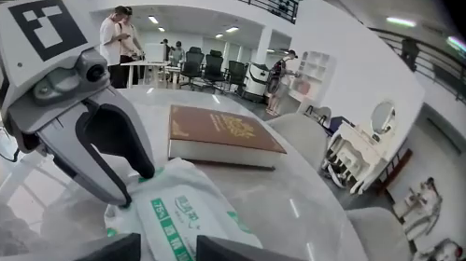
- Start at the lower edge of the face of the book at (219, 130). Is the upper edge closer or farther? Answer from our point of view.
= farther
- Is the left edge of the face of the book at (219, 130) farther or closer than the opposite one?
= closer
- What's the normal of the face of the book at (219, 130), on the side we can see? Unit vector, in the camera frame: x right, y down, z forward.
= (0.34, -0.85, -0.40)
